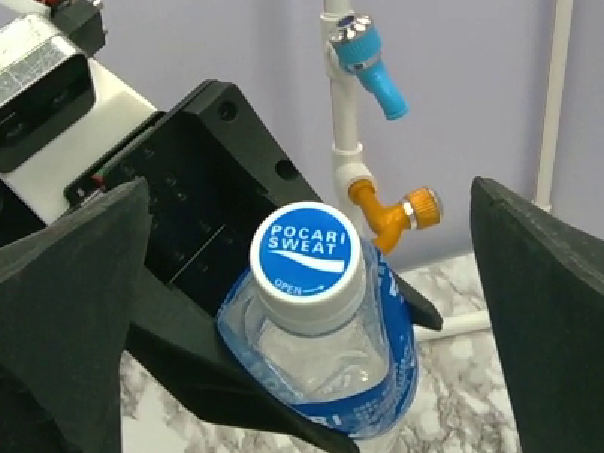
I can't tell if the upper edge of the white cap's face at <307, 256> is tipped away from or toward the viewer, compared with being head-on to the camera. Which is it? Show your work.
Normal (right, down, forward): (-0.11, -0.36, -0.93)
Result: away
